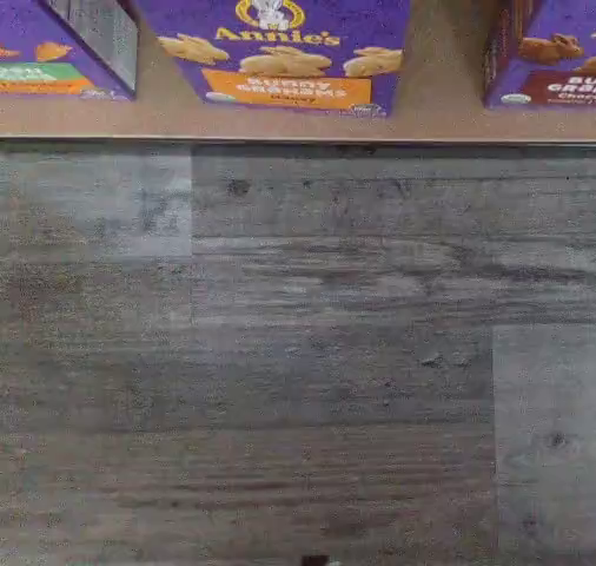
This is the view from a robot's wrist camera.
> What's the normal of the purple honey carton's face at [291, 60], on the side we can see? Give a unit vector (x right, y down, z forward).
[-0.04, 1.00, -0.06]
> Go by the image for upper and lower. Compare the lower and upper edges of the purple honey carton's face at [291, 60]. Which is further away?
Lower.
